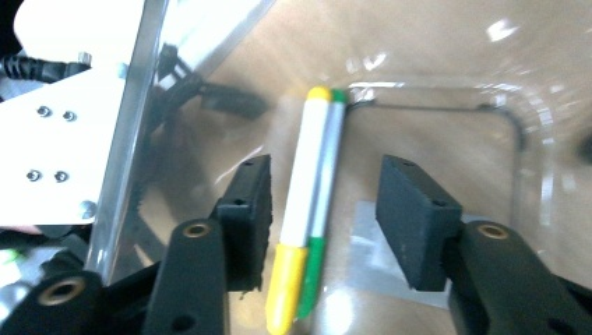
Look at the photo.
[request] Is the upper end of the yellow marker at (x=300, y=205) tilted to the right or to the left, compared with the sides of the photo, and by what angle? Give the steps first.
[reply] Ends: upper (x=321, y=86); lower (x=277, y=334)
Result: 10 degrees right.
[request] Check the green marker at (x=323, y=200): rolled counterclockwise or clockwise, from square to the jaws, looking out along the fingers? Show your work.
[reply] Ends: upper (x=338, y=89); lower (x=306, y=319)
Axis, lower to upper (right, down, forward): x=0.14, y=-0.99, z=0.06
Fingers: x=-0.01, y=-0.31, z=0.95
Result: CW.
